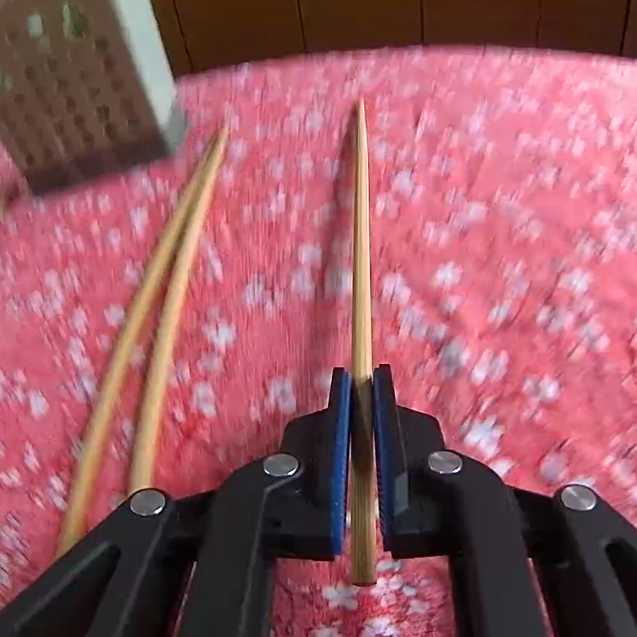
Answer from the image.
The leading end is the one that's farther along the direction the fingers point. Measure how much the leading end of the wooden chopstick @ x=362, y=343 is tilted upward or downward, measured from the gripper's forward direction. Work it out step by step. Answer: Ends: upper x=360, y=99; lower x=364, y=584
Axis, lower to upper (right, down, forward): [0.06, -0.80, 0.60]
Fingers: [0.09, -0.36, 0.93]
Result: up by 32 degrees
